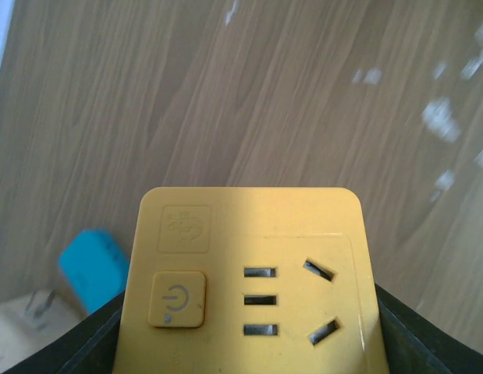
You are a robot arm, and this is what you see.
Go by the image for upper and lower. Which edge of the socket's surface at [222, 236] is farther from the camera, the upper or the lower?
Upper
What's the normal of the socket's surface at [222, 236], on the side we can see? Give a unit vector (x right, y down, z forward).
x=0.01, y=-0.41, z=-0.91
